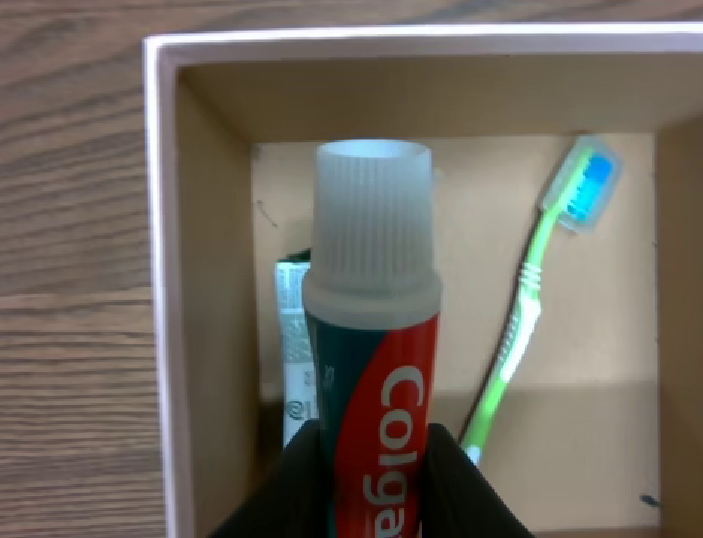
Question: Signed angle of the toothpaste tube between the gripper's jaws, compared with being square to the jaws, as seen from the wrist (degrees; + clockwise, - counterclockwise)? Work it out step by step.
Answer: Ends: upper (379,140); lower (370,537)
Axis, lower to upper (right, down, forward): [0.01, -0.97, -0.25]
Fingers: [0.05, -0.44, 0.90]
Result: 1

